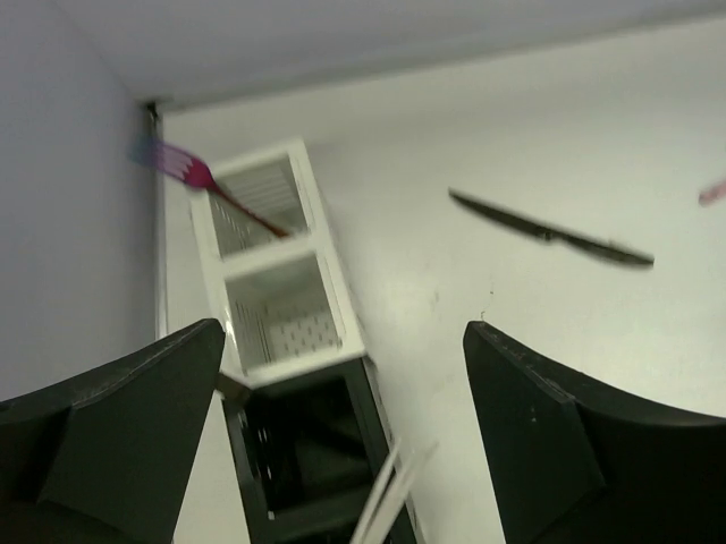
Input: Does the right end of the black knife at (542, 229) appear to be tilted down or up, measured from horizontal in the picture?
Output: Down
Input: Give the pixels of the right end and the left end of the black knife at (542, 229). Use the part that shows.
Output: (652, 266) and (445, 197)
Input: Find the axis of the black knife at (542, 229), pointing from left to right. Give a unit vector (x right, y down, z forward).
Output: (0.92, 0.35, -0.18)
